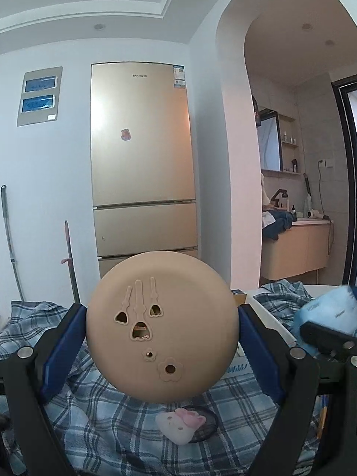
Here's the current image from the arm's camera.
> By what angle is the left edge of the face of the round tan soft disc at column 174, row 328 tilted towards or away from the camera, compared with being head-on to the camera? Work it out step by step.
Normal (right, down, forward): [0.01, -0.35, -0.94]
Result: 0 degrees
